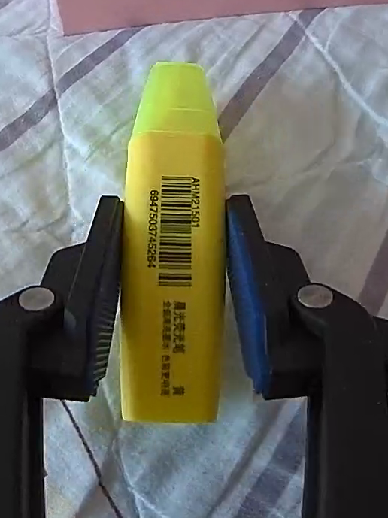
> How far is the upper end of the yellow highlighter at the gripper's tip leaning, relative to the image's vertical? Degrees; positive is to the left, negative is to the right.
-2
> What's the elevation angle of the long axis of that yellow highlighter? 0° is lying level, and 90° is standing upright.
11 degrees
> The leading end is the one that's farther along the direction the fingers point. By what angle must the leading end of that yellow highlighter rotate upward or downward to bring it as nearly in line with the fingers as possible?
Turn it down by 42 degrees
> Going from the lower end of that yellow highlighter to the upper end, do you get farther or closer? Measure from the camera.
Farther
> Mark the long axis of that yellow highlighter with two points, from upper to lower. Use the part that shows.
column 178, row 61 and column 165, row 424
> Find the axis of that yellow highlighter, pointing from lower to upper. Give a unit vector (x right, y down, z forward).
[0.01, -0.98, 0.21]
